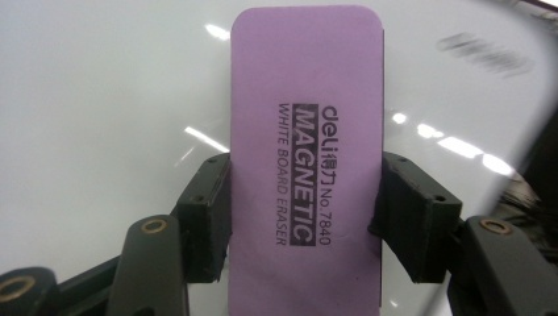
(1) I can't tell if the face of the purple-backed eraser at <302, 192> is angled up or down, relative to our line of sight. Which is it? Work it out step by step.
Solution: Normal (right, down, forward): x=-0.07, y=0.10, z=-0.99
Result: Down
